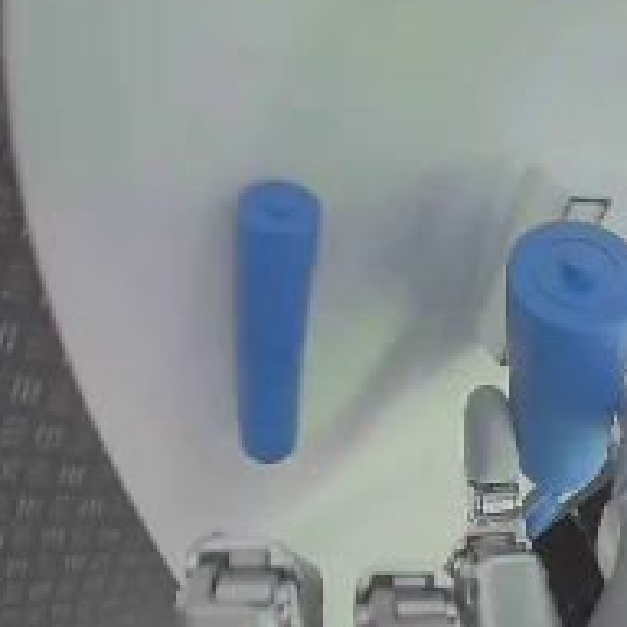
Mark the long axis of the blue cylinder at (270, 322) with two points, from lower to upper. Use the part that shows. (266, 461) and (285, 182)
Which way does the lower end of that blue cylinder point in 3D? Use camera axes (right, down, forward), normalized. x=-0.12, y=0.78, z=0.61
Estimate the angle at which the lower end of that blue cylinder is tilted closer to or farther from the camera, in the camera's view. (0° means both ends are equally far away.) 41 degrees farther
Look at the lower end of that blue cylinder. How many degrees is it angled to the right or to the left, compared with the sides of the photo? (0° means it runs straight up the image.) 4 degrees left
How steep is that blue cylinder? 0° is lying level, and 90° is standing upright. 0 degrees
